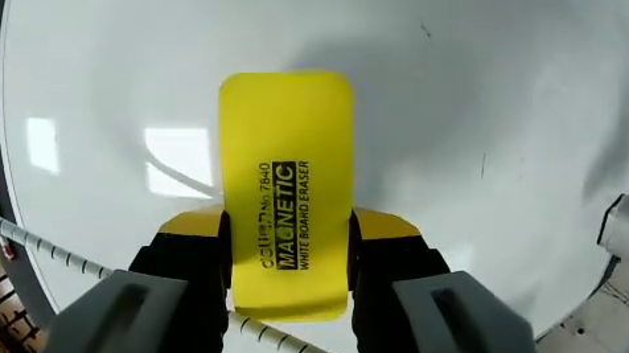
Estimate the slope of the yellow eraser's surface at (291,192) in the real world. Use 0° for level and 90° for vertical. 7°
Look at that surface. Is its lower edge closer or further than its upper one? further
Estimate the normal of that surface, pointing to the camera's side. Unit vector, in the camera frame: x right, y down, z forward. x=0.07, y=0.19, z=-0.98
